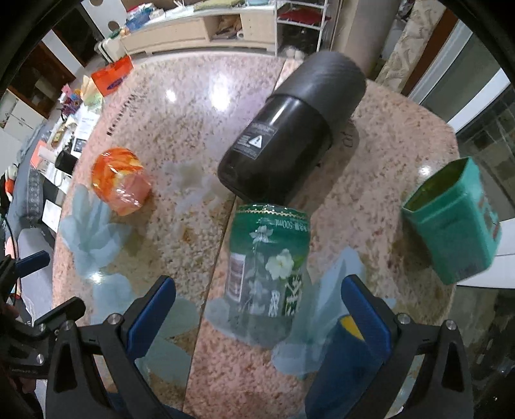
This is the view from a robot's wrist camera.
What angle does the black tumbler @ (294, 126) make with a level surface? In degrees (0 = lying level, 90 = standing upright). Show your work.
Ends: upper (346, 56); lower (244, 200)
Axis, lower to upper (right, down, forward): x=0.55, y=-0.84, z=0.00
Up: x=-0.11, y=-0.19, z=-0.98
Result: 6 deg
